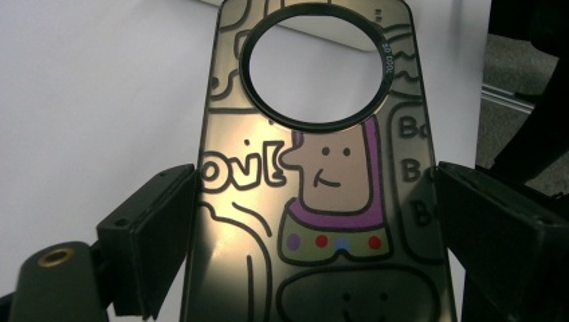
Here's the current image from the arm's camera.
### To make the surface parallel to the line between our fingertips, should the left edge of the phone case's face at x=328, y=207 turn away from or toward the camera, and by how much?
Turn it 1 degree toward the camera

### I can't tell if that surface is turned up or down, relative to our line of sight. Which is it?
Up

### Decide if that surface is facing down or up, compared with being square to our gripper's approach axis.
Up

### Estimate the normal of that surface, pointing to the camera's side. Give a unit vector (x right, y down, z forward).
x=-0.01, y=-0.34, z=-0.94

